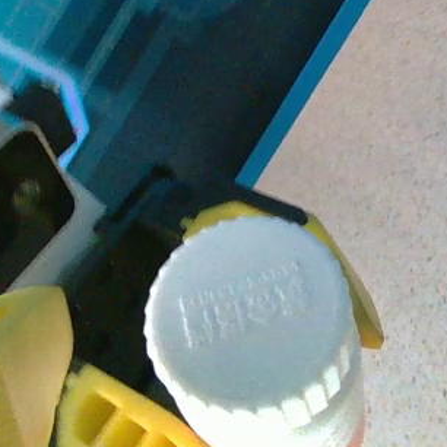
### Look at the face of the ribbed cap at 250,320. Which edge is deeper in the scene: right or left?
left

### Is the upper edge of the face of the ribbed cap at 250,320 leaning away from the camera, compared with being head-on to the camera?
yep

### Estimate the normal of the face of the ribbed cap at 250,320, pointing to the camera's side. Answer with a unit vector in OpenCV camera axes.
x=-0.20, y=-0.46, z=-0.87

